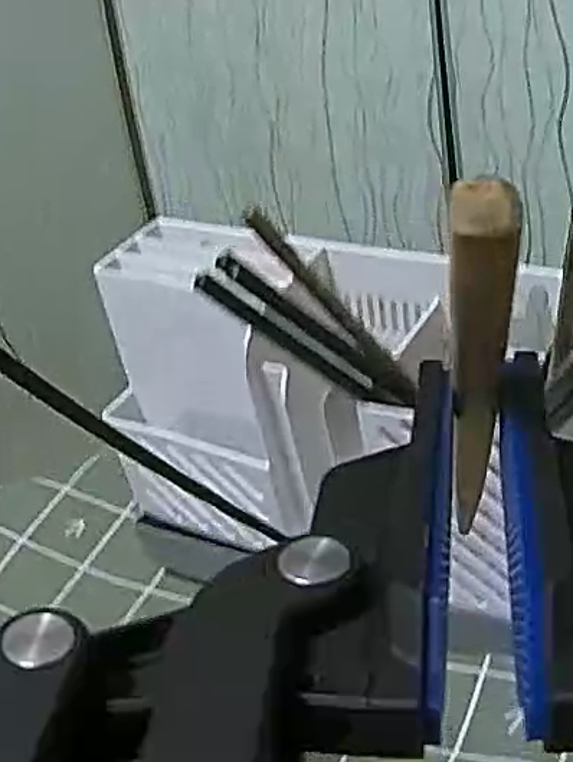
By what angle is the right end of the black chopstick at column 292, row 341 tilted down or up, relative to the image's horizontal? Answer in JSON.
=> {"direction": "down", "degrees": 34}
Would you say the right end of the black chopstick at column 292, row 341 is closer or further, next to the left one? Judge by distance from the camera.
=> Further
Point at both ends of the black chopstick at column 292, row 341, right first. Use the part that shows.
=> column 389, row 405 and column 197, row 275
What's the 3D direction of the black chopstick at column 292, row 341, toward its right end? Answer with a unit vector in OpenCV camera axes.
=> [0.74, 0.47, 0.48]
